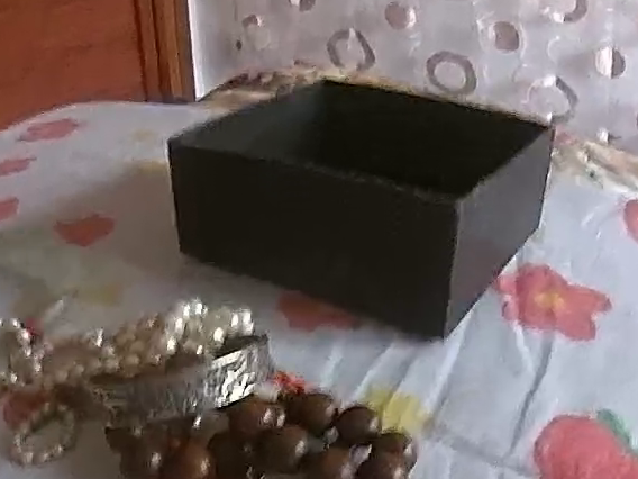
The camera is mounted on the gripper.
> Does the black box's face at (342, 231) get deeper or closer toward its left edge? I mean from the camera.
deeper
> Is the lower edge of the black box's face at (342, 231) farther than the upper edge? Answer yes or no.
yes
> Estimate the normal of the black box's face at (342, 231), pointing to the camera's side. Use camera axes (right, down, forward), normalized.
[-0.52, 0.40, -0.75]
